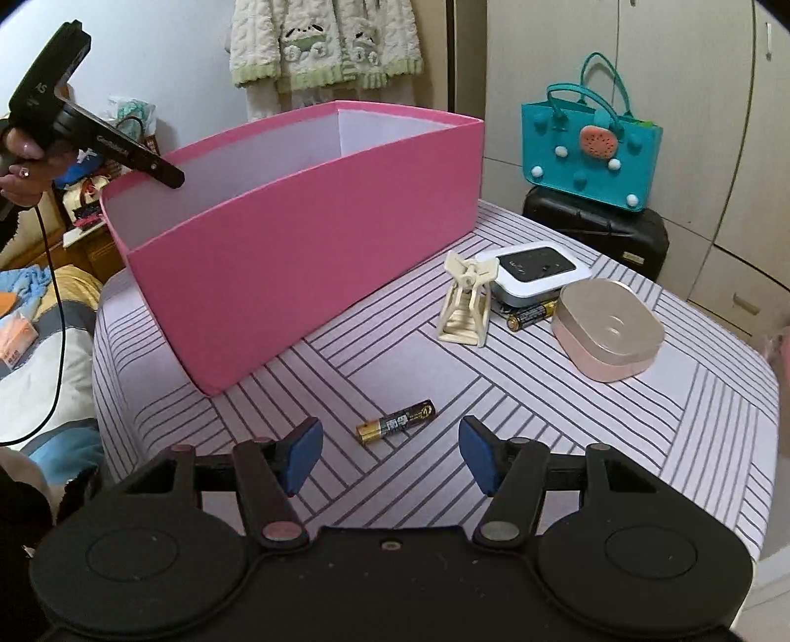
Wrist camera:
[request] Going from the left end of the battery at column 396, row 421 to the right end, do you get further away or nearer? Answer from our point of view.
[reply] Further away
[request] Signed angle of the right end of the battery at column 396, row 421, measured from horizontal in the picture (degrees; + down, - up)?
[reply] -21
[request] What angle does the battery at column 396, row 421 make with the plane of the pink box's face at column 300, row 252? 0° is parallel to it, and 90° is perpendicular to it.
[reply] 24°
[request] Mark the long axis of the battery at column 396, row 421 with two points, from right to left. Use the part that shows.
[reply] column 434, row 407 and column 357, row 435
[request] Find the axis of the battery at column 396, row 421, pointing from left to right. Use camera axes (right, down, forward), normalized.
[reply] [0.92, -0.29, 0.25]
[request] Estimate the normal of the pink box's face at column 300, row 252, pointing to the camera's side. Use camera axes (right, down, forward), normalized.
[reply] [0.72, 0.46, -0.52]
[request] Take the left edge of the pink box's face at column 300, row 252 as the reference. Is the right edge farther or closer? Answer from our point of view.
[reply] Farther
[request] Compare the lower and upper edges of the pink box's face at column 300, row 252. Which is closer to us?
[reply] The upper edge
